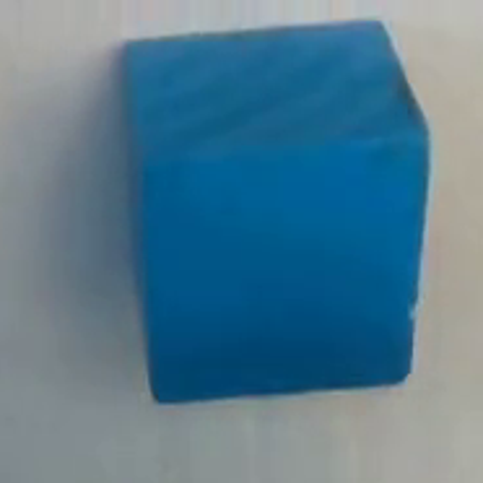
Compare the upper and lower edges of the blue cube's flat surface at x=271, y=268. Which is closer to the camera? Upper
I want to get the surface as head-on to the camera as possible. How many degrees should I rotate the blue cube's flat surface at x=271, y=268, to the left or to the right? Turn it 5° left
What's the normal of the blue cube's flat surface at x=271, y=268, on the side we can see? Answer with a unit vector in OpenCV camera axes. x=0.07, y=0.49, z=-0.87
